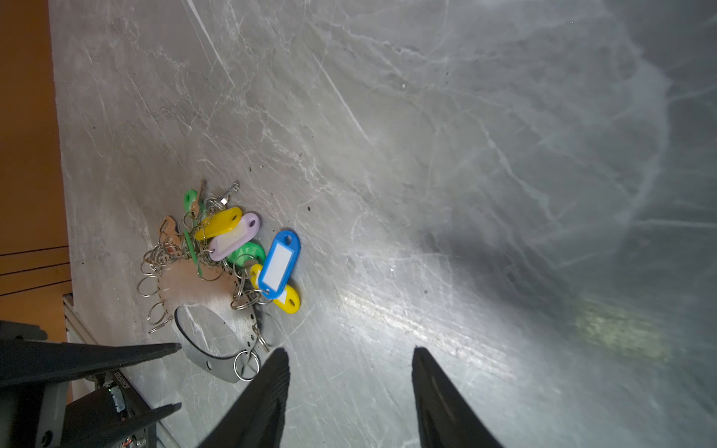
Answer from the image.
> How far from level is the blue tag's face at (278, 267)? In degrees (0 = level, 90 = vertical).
11°
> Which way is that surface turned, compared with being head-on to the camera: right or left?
left
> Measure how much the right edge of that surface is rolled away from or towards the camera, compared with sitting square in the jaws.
towards the camera by 23°
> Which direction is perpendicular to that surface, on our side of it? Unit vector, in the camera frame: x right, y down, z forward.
x=-0.35, y=-0.01, z=-0.94
